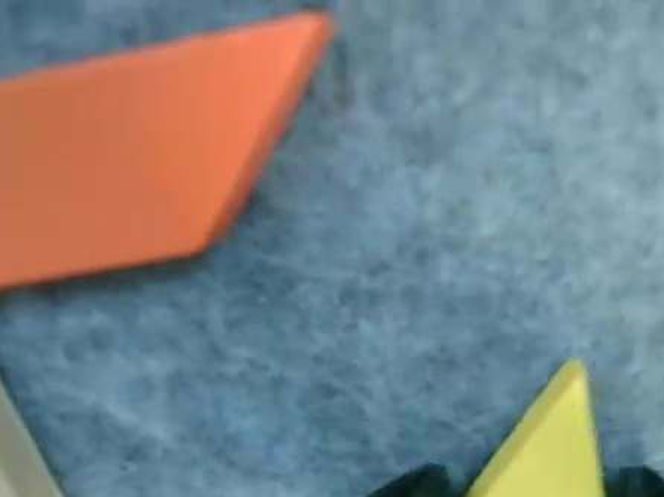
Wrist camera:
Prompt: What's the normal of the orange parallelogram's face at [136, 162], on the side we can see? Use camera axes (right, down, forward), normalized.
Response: [-0.23, 0.24, -0.94]

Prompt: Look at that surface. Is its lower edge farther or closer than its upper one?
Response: Farther

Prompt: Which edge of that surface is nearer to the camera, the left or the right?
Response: Right

